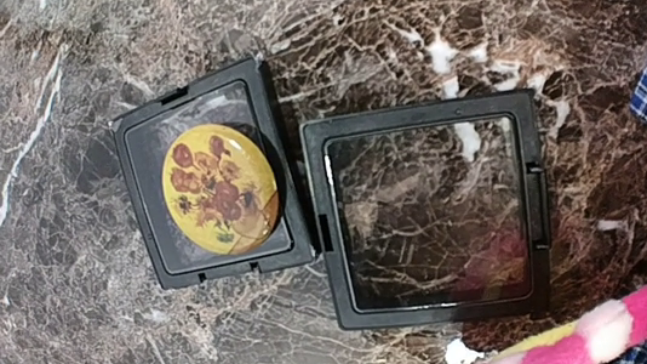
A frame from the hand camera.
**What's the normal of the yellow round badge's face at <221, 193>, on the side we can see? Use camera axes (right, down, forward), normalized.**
[-0.26, 0.27, -0.93]

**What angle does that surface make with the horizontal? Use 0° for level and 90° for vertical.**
6°.

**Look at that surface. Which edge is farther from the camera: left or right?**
Left.

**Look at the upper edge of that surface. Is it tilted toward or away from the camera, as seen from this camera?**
Toward.

